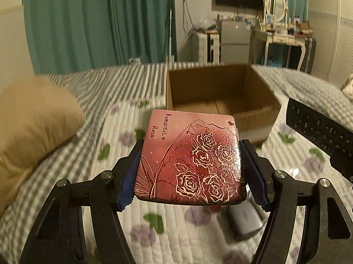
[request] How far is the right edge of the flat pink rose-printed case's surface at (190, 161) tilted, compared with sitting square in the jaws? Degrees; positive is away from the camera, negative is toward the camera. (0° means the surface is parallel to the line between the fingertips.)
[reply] 4
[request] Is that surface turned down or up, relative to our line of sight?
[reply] Up
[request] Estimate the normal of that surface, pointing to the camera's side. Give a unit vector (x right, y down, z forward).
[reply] [0.01, -0.58, -0.81]
